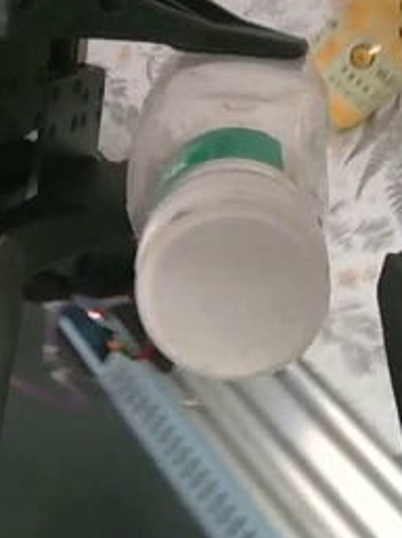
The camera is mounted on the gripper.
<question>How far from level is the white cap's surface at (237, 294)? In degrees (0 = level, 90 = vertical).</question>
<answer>46 deg</answer>
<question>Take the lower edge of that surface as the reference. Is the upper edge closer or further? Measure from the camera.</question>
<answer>closer</answer>
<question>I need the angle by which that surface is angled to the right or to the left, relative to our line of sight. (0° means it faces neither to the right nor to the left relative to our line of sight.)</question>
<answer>1 deg to the left</answer>
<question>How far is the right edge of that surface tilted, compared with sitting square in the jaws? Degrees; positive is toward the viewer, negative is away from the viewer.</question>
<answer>3</answer>
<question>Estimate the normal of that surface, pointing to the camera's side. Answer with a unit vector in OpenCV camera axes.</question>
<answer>[-0.06, 0.33, -0.94]</answer>
